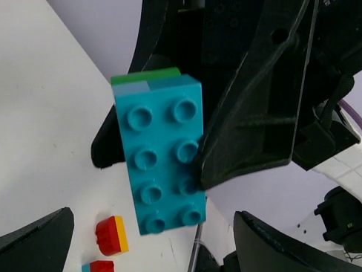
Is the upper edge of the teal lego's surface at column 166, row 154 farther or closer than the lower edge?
closer
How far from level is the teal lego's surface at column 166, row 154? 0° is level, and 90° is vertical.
69°
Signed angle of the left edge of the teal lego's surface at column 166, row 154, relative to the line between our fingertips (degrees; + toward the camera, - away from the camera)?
6
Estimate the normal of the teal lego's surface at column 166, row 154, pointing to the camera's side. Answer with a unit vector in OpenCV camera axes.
x=0.15, y=0.28, z=-0.95
